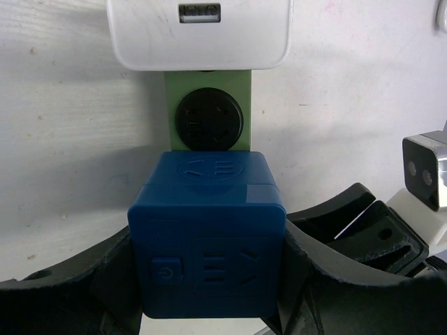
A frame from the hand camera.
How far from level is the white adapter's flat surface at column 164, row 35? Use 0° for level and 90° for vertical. 26°
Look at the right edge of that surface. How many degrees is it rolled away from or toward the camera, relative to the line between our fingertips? away by 8°
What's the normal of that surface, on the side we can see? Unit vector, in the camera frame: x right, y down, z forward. (0.14, 0.39, -0.91)
